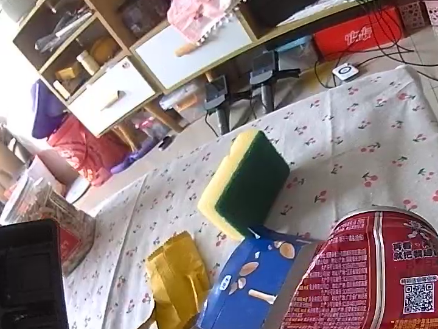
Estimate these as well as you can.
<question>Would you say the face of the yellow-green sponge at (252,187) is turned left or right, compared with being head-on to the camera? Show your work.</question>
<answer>Normal (right, down, forward): [0.64, -0.01, -0.77]
Result: right</answer>
